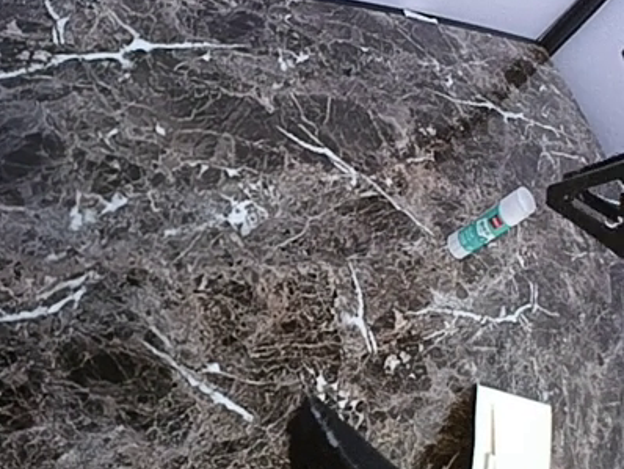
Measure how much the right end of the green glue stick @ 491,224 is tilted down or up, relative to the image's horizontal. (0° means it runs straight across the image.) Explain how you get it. Ends: right 532,195; left 450,252
Result: up by 35 degrees
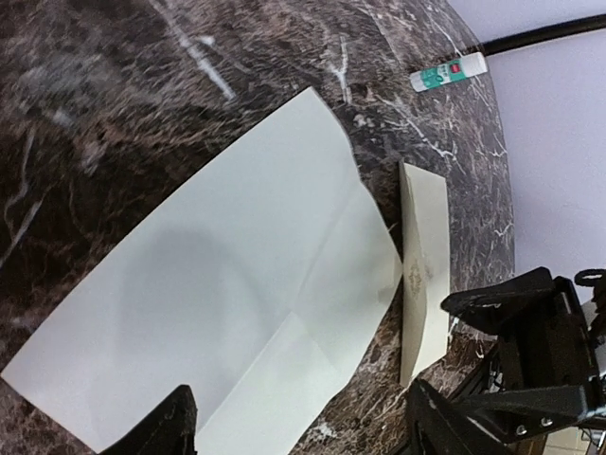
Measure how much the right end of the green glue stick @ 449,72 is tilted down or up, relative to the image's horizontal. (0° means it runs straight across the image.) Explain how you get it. Ends: right 486,61; left 412,84
Result: up by 17 degrees
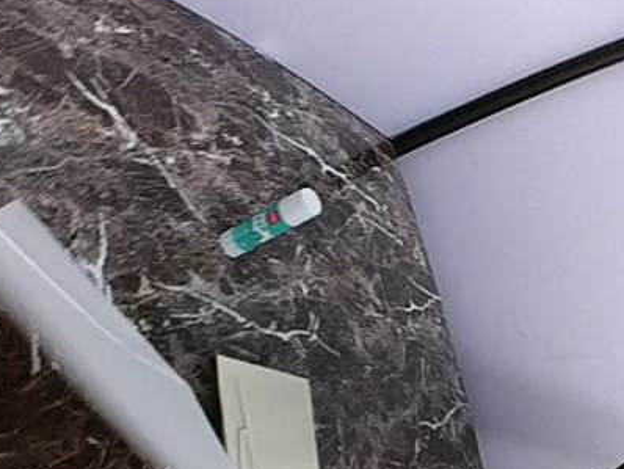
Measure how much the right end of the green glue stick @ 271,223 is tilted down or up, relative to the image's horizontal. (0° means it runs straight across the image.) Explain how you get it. Ends: right 319,198; left 223,249
Result: up by 28 degrees
